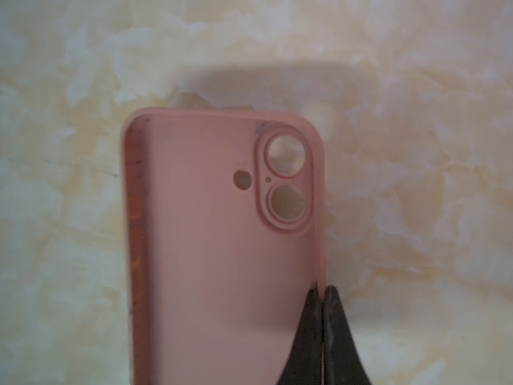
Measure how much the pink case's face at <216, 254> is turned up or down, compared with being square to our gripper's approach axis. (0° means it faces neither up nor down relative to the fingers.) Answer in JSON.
{"direction": "up", "degrees": 25}
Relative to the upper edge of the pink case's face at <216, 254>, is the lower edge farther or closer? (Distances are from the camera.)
Farther
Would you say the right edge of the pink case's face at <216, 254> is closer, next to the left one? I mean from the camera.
Yep
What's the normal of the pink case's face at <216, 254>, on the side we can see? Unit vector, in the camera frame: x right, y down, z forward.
x=-0.29, y=0.13, z=-0.95
